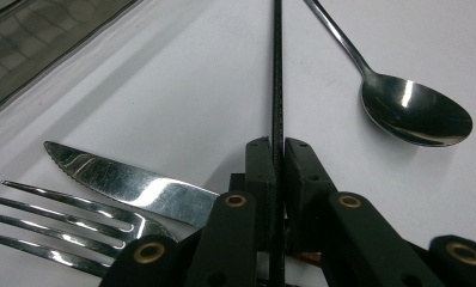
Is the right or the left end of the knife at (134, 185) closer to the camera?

right

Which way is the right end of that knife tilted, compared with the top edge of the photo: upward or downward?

down

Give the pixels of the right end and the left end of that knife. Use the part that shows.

(211, 213) and (39, 150)

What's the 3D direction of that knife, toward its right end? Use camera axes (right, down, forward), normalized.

(0.94, 0.31, -0.14)

